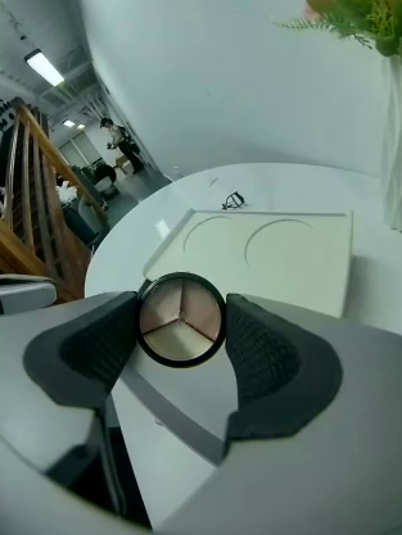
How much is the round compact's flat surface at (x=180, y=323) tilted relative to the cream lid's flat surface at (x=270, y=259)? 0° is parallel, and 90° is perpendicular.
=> 46°
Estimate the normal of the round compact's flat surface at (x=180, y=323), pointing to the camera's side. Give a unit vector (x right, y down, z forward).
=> x=0.11, y=-0.10, z=-0.99
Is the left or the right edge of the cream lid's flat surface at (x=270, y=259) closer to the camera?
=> right
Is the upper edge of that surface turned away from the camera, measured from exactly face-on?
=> yes
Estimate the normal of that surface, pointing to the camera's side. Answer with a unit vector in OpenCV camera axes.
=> x=-0.45, y=-0.55, z=-0.70
